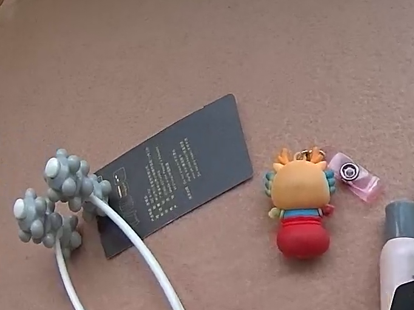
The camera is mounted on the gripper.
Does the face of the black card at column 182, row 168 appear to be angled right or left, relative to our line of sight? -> left
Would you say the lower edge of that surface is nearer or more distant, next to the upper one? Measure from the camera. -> nearer
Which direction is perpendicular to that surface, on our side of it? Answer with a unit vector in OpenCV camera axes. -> x=-0.30, y=-0.44, z=-0.85
